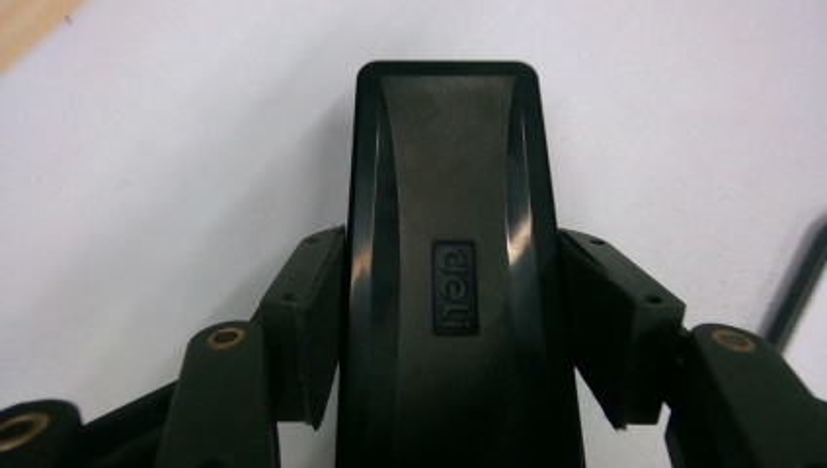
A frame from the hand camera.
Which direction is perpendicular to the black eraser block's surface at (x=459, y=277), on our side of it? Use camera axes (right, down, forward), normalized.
[-0.02, -0.22, -0.98]
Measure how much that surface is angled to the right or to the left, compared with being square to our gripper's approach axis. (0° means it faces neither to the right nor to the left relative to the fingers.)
to the left by 1 degree
